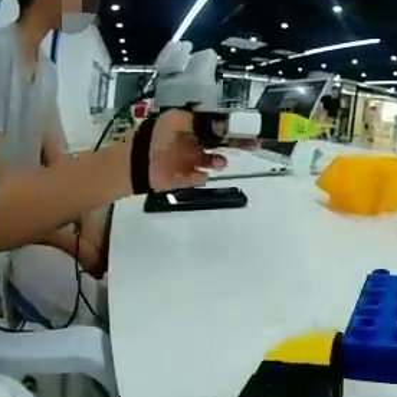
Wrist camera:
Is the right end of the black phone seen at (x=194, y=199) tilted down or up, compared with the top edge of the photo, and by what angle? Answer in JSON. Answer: {"direction": "up", "degrees": 4}
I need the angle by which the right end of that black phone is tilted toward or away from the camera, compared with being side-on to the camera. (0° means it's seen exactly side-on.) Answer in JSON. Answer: {"direction": "away", "degrees": 4}
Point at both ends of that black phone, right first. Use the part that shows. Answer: (x=246, y=196) and (x=144, y=202)
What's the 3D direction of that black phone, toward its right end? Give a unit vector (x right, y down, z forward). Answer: x=0.99, y=-0.06, z=0.08
